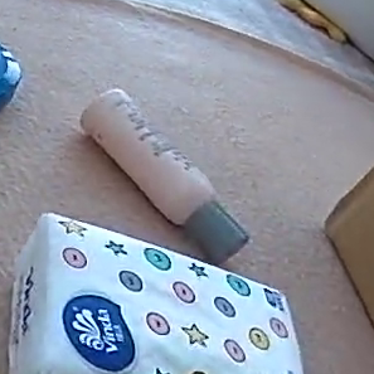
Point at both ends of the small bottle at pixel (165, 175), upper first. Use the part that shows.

(92, 100) and (234, 254)

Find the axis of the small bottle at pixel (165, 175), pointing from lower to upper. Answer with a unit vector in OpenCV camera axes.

[-0.63, -0.74, 0.24]

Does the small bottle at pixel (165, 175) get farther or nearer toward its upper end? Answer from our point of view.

Farther

